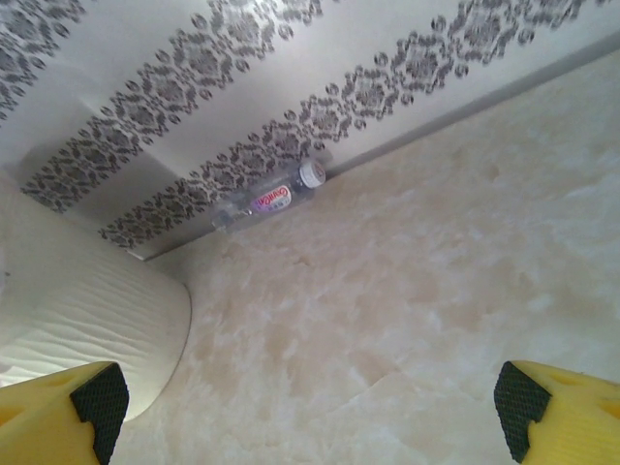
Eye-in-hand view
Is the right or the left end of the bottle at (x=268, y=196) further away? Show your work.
Ends: right (x=324, y=169); left (x=212, y=224)
Axis, left to right (right, down, forward): x=0.77, y=-0.29, z=-0.57
Result: the left end
